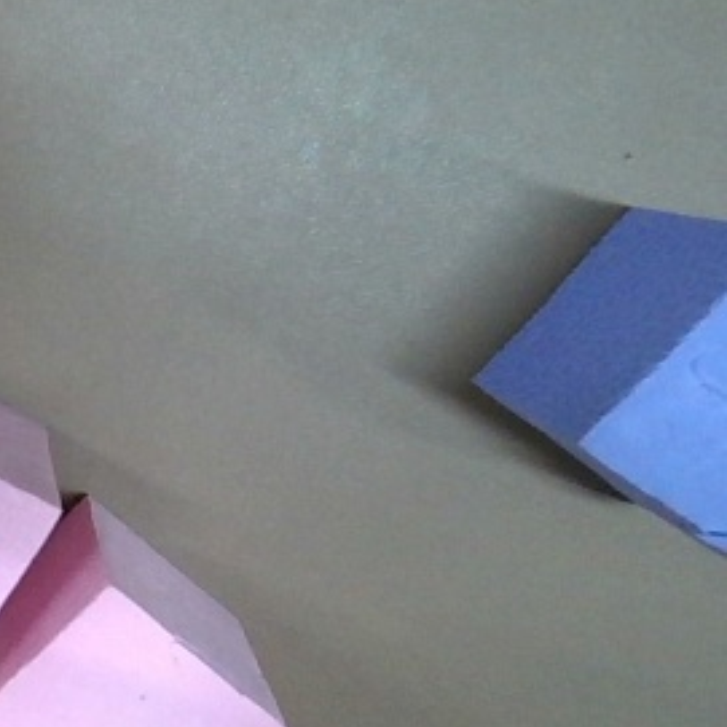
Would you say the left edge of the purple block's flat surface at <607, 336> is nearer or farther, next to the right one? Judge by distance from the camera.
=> Farther.
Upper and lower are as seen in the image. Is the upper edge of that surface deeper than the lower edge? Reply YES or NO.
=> YES
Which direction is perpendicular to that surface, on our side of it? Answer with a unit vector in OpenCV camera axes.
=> x=-0.73, y=-0.57, z=-0.37
